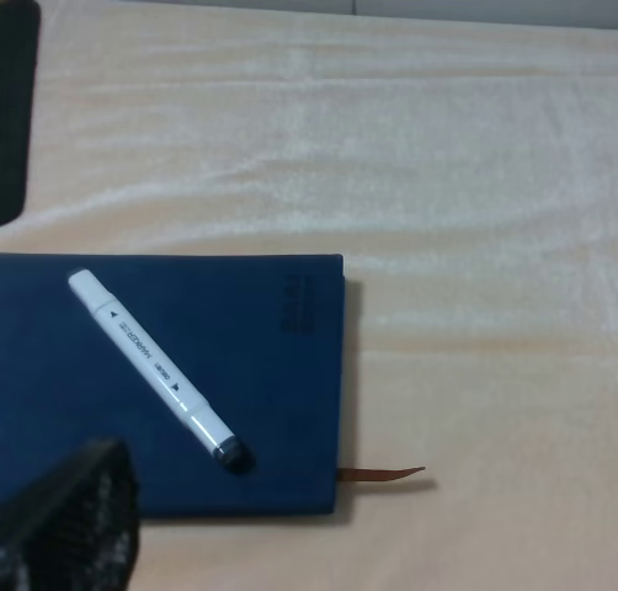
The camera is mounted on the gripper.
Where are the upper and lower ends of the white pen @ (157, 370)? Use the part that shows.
(73, 273) and (237, 462)
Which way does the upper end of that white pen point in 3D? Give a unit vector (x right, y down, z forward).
[-0.63, -0.59, 0.51]
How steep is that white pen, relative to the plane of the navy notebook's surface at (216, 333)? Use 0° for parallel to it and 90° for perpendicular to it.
0 degrees.
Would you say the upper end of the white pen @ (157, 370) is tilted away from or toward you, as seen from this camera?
Away.
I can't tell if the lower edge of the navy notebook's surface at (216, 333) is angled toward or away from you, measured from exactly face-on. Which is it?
Toward.
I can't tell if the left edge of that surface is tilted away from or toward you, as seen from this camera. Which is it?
Away.
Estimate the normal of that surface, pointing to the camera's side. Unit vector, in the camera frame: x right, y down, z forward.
[-0.10, -0.59, -0.80]
